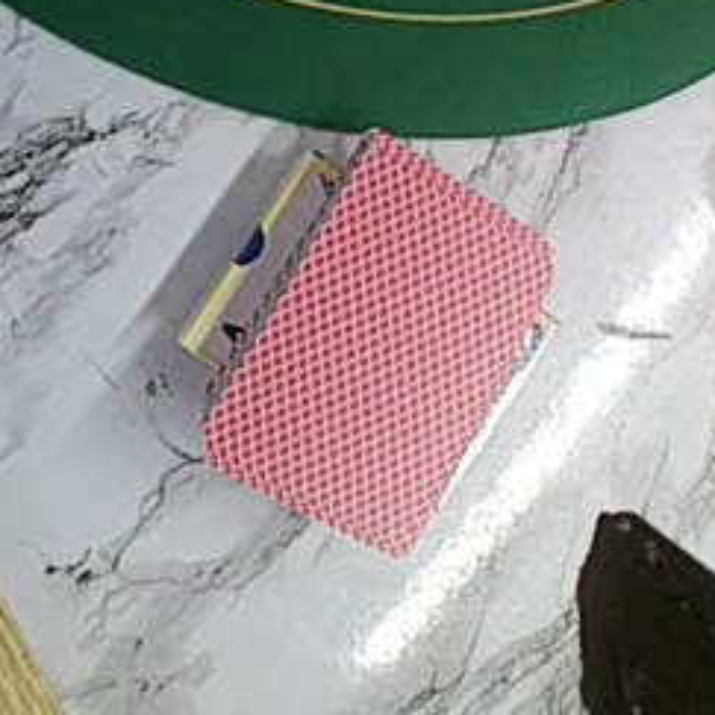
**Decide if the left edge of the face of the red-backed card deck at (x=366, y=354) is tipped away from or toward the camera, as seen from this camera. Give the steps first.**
Normal (right, down, forward): [0.21, 0.08, -0.97]
Result: toward

